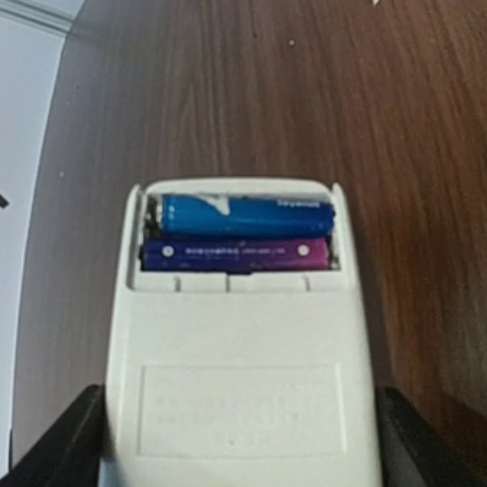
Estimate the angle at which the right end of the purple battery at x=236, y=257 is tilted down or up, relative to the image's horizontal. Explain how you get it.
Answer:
Ends: right x=330, y=255; left x=142, y=257
Result: 0 degrees
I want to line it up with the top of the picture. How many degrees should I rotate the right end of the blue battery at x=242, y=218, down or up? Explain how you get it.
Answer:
Ends: right x=333, y=219; left x=152, y=215
Result: turn it 1 degree up
